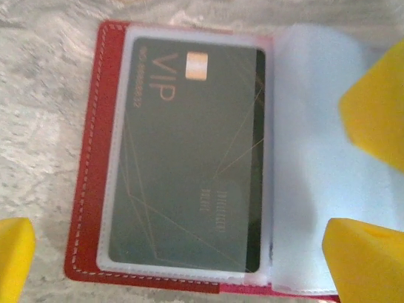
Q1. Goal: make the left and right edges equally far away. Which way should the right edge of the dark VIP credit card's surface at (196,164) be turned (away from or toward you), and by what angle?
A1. Turn it 6 deg toward me

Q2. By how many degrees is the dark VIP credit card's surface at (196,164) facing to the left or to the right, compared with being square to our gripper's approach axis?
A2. 4 deg right

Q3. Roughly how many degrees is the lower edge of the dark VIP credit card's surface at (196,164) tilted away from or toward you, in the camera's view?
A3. 4 deg toward

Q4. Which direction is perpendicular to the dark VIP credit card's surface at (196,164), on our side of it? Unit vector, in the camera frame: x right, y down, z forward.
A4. (0.13, -0.11, -0.99)

